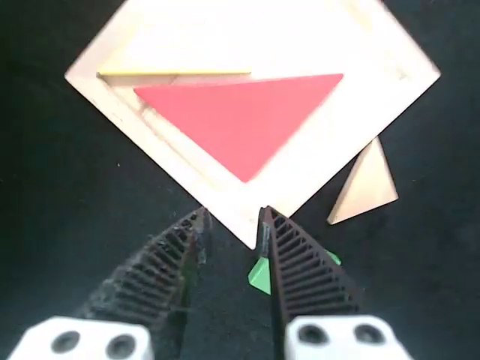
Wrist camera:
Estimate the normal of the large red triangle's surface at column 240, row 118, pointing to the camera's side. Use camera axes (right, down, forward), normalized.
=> [0.06, 0.27, -0.96]
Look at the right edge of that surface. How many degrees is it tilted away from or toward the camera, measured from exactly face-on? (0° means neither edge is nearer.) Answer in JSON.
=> {"direction": "away", "degrees": 4}
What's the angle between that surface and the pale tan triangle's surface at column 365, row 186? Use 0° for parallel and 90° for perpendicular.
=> 1°
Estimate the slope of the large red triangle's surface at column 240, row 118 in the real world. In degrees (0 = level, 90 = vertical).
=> 1°
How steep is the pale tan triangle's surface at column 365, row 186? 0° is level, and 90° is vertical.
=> 1°
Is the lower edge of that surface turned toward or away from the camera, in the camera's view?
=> away
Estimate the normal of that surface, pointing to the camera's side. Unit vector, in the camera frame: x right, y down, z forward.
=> [0.05, 0.29, -0.96]
